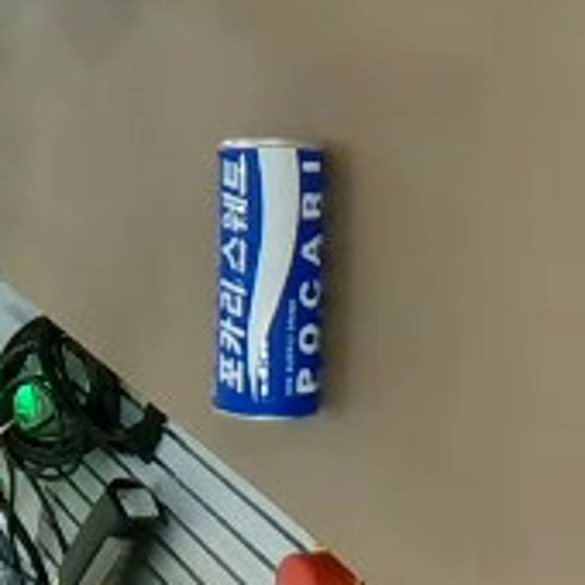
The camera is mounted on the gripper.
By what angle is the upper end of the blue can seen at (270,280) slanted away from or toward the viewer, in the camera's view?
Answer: 3 degrees toward
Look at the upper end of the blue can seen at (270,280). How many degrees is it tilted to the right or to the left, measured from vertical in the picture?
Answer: 0 degrees
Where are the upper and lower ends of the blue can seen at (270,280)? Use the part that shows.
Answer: (269,142) and (268,418)
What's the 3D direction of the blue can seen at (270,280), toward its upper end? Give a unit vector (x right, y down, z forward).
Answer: [0.01, -1.00, -0.06]
